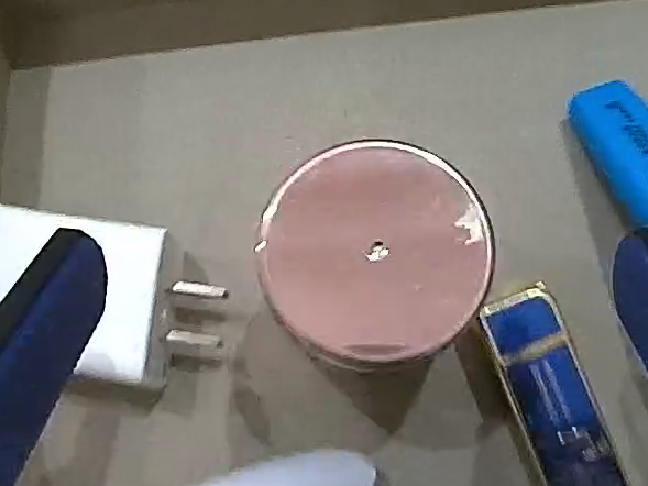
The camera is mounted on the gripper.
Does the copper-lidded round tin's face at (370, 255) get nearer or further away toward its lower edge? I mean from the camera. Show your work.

Normal (right, down, forward): [-0.01, -0.18, -0.98]
Result: nearer

